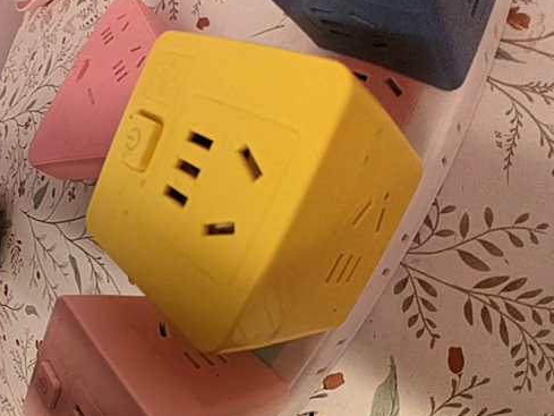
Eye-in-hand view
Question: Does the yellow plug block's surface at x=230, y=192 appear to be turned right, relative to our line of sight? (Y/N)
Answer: N

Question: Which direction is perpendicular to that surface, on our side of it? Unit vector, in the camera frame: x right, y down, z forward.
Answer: x=-0.51, y=-0.14, z=-0.85

